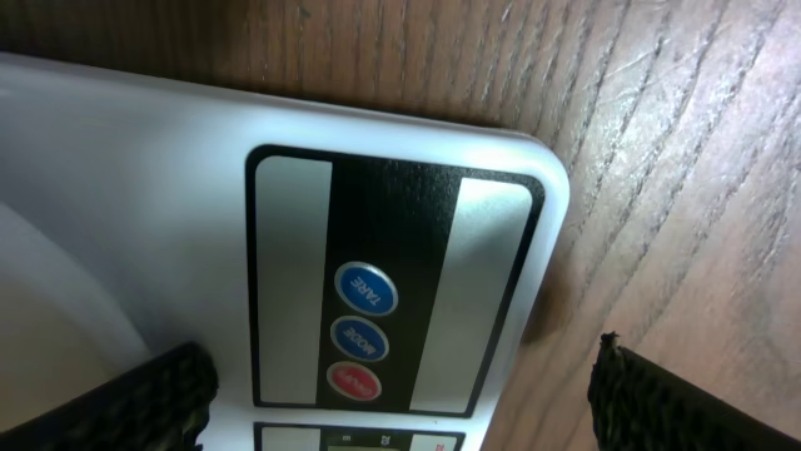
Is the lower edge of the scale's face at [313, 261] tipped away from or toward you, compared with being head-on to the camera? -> away
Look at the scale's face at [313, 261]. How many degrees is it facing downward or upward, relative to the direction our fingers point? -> 1 degree down
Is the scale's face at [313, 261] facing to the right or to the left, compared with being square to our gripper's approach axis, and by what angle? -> 3 degrees right
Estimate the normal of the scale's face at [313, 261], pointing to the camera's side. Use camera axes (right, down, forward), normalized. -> [0.05, 0.46, -0.89]
